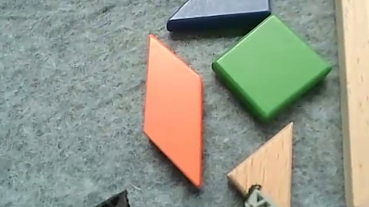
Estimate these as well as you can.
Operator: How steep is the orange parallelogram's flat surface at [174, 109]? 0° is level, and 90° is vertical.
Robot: 1 deg
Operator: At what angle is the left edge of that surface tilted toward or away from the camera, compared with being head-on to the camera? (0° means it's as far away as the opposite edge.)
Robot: 8 deg away from the camera
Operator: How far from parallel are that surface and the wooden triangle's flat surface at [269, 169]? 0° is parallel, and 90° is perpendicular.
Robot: 2 deg
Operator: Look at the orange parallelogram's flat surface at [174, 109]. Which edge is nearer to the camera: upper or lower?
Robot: the lower edge
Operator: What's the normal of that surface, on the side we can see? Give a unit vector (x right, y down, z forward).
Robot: x=-0.10, y=-0.34, z=-0.94
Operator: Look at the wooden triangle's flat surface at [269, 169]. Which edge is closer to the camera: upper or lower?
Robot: the lower edge
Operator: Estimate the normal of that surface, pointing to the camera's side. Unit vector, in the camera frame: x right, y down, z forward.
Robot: x=-0.07, y=-0.35, z=-0.94
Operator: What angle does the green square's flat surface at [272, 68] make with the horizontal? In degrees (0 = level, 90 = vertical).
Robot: 0 deg
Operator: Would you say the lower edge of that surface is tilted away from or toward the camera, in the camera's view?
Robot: toward the camera
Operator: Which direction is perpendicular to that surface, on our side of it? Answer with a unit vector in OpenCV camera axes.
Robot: x=-0.09, y=-0.34, z=-0.94
